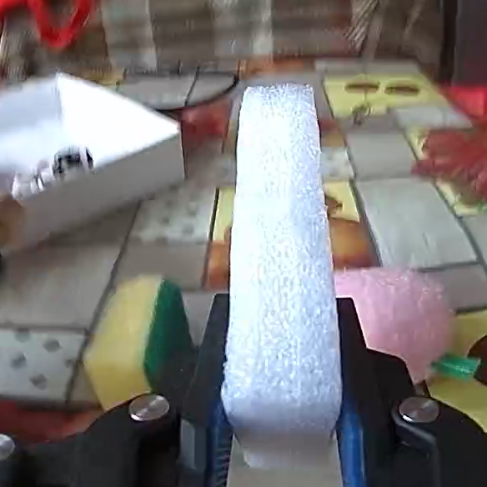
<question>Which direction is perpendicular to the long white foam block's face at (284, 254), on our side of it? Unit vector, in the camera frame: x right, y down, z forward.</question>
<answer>x=-0.12, y=-0.59, z=-0.80</answer>
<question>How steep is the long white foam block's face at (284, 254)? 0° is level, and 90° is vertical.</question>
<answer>19 degrees.</answer>
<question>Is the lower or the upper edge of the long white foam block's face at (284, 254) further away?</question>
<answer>Upper.</answer>
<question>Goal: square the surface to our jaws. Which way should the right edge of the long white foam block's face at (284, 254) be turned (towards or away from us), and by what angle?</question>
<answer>Turn it 3 degrees away from us.</answer>
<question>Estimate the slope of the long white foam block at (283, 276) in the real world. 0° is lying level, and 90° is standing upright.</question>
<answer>19 degrees.</answer>
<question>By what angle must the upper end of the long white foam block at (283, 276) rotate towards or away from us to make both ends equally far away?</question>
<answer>Turn it 38 degrees towards us.</answer>
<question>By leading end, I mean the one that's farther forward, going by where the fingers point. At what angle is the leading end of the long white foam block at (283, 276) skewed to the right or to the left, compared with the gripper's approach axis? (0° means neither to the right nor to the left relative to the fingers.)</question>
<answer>3 degrees left.</answer>
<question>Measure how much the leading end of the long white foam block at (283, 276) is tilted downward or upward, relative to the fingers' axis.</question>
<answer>32 degrees up.</answer>
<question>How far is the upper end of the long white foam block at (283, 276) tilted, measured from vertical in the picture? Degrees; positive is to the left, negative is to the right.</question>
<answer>3</answer>
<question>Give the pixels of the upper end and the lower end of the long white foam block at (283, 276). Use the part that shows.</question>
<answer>(275, 84) and (292, 466)</answer>
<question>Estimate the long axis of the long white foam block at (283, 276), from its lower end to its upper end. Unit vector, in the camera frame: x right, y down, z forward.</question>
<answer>x=0.01, y=-0.81, z=0.59</answer>
